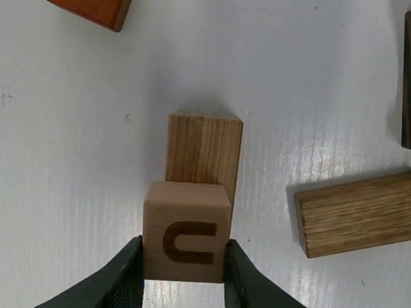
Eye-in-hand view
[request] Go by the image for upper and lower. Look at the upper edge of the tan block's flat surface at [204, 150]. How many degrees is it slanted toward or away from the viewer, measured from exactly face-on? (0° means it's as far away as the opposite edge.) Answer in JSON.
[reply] {"direction": "toward", "degrees": 6}
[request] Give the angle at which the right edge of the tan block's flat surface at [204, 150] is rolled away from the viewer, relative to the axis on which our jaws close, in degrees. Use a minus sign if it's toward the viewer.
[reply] -1
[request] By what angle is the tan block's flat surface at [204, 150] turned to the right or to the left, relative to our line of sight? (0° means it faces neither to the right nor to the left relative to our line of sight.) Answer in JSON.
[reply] {"direction": "left", "degrees": 1}
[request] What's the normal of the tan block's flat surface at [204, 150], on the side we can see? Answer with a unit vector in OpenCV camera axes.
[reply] [-0.01, 0.11, -0.99]
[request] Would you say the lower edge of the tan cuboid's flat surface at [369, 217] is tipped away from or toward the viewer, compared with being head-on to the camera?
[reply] away
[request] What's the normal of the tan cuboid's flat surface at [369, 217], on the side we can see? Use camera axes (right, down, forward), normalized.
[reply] [-0.02, 0.14, -0.99]
